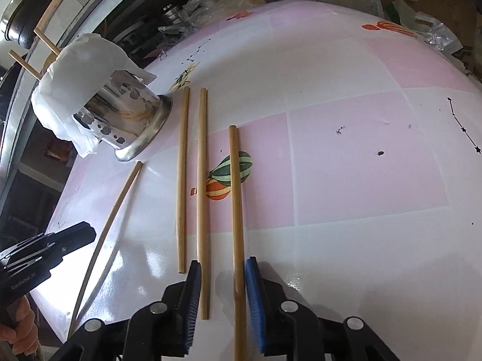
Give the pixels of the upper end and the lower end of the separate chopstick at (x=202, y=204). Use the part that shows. (x=203, y=88) and (x=206, y=319)
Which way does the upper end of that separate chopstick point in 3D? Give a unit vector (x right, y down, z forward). (-0.09, -0.83, 0.55)
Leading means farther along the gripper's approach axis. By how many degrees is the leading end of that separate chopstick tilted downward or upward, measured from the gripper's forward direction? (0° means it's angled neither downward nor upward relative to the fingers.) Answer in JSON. {"direction": "up", "degrees": 50}
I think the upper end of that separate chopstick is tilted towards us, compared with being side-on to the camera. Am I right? Nope.
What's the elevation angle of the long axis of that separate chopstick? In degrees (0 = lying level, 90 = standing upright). 1°.
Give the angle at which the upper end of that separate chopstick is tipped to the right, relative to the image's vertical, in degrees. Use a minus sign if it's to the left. -1
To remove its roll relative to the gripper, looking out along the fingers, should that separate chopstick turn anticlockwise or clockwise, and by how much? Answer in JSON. {"turn": "clockwise", "degrees": 4}
